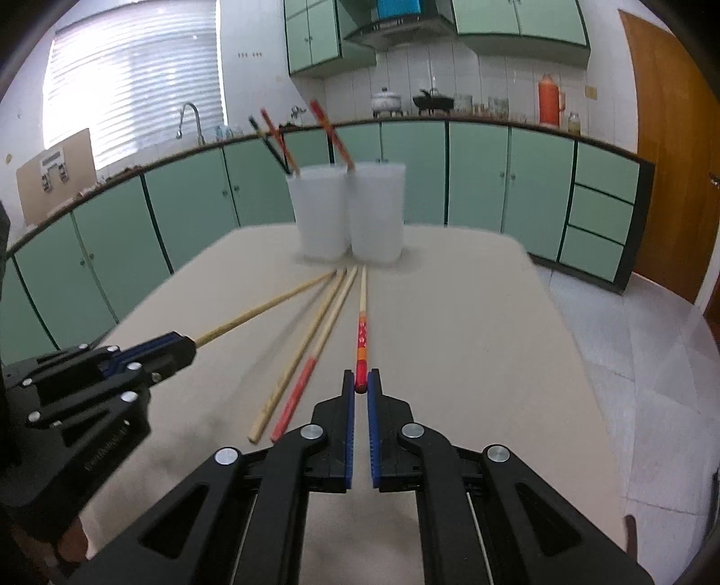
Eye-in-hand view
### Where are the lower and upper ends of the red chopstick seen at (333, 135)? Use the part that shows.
(354, 170) and (310, 101)

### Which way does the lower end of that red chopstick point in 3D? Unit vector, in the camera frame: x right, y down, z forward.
x=0.44, y=0.54, z=0.72

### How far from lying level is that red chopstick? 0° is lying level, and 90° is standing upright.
61°

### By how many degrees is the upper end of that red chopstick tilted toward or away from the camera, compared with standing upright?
18° toward the camera

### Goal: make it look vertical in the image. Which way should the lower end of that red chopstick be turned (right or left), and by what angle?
turn it 32° left

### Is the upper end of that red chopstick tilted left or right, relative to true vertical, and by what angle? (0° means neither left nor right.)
25° left

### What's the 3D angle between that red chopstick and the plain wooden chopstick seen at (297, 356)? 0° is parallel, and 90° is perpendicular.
66°

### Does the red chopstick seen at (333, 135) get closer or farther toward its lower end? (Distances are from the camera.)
farther

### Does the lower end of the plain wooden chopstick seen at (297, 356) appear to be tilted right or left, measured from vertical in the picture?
left

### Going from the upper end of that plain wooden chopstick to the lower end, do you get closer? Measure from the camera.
yes

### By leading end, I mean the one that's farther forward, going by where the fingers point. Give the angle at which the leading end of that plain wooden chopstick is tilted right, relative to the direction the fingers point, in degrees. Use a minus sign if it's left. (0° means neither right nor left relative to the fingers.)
14

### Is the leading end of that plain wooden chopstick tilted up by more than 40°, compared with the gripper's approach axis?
no

